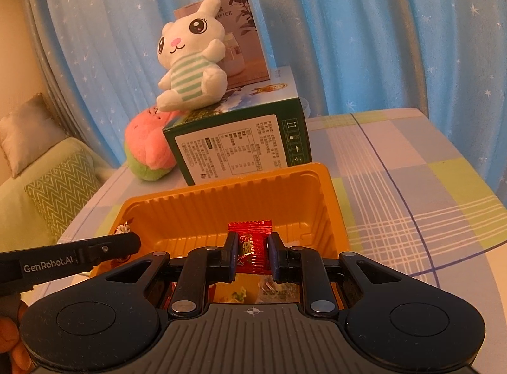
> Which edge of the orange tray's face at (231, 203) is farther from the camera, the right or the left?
The left edge.
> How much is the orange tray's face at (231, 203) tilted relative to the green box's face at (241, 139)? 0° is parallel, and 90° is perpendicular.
7 degrees.
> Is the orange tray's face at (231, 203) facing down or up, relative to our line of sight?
Down.
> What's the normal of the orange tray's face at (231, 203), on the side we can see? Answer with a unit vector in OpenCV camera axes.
(-0.11, 0.48, -0.87)
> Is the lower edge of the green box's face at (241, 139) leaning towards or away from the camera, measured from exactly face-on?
Away from the camera.
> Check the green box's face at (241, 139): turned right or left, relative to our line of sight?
Left.
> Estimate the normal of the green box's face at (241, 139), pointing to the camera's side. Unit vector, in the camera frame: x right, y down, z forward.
(-0.12, 0.58, -0.81)
